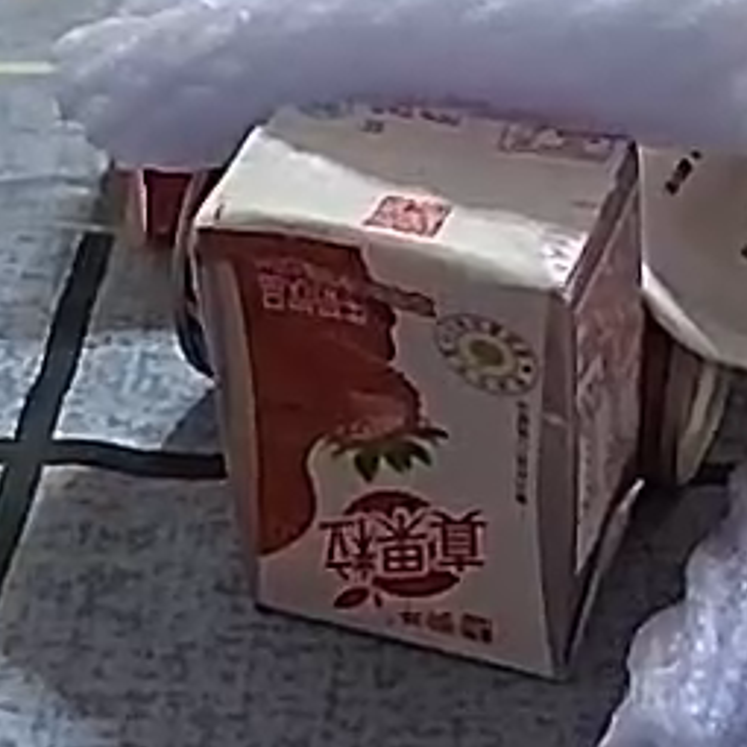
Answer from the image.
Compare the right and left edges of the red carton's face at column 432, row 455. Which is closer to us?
right
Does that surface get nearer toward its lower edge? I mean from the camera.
no
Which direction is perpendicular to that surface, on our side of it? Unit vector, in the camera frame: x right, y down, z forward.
(-0.37, 0.58, -0.73)
